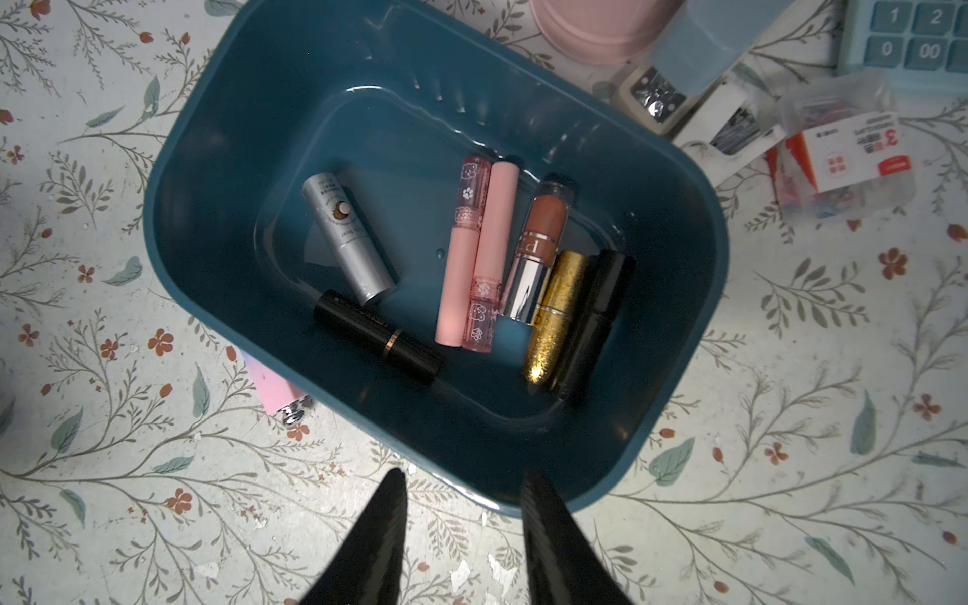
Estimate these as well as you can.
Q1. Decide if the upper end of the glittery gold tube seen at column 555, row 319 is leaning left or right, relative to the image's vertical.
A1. right

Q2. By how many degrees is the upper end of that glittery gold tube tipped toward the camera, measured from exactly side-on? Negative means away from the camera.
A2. -3

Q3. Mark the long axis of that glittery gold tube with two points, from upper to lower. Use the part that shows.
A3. column 575, row 252 and column 534, row 385

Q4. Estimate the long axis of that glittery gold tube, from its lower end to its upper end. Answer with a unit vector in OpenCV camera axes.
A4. [0.32, -0.95, 0.02]

